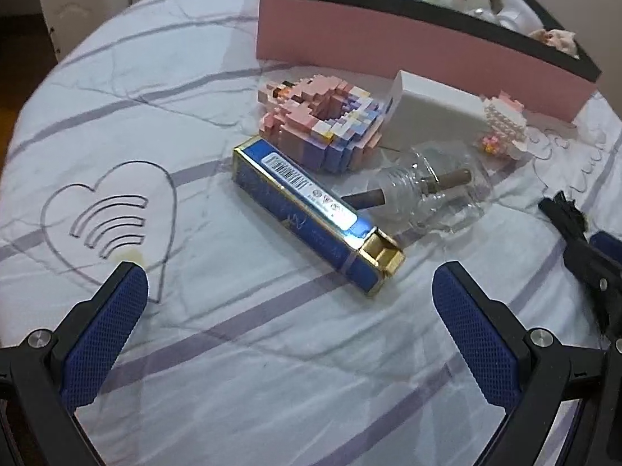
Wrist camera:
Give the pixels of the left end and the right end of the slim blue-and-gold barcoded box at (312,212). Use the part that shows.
(234,148) and (391,275)

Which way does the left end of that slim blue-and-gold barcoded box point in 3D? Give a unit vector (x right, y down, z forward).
[-0.75, -0.63, 0.21]

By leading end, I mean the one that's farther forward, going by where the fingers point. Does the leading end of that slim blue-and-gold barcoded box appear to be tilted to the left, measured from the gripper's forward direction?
Yes

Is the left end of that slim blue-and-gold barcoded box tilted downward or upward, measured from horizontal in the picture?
Up

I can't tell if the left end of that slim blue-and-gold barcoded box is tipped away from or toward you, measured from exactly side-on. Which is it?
Away

